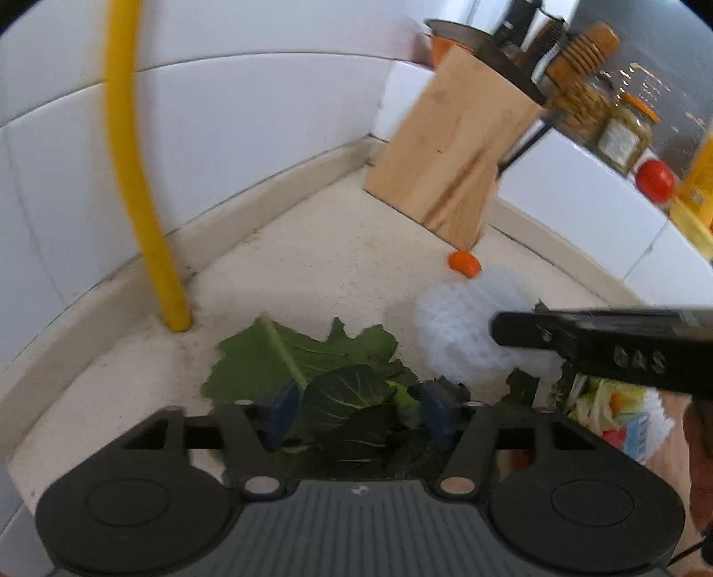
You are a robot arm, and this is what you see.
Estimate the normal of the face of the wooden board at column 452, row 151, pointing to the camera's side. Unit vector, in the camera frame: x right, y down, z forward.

x=-0.58, y=0.47, z=-0.66

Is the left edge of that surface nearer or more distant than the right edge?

more distant

